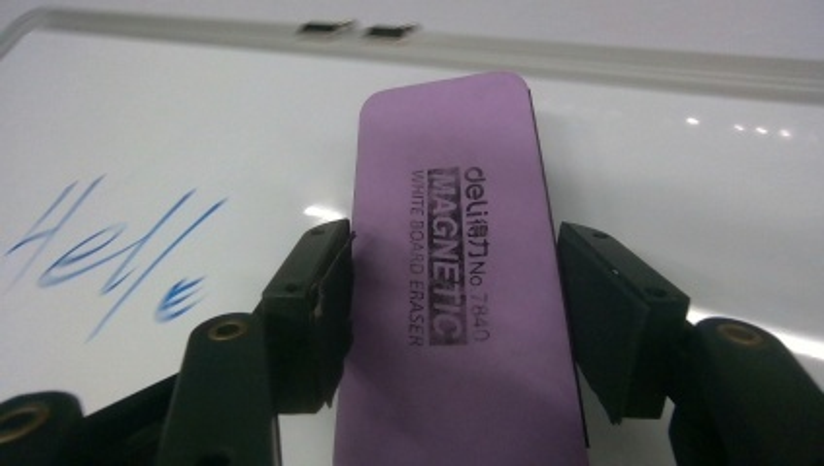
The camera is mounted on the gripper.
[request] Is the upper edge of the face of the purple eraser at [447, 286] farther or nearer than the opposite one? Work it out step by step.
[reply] Normal (right, down, forward): (-0.19, -0.39, -0.90)
Result: Farther.
